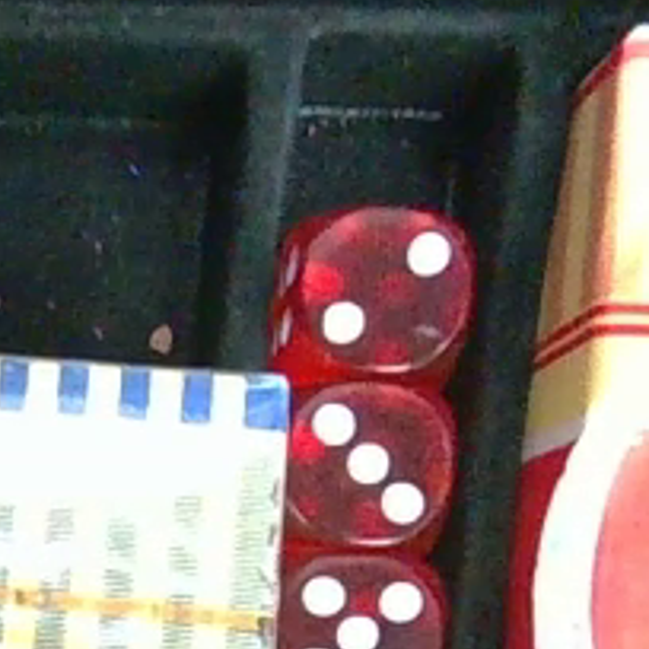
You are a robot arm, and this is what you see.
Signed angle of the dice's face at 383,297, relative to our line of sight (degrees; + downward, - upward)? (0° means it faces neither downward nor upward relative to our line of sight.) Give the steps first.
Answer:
Normal (right, down, forward): [0.16, -0.22, -0.96]
Result: -14
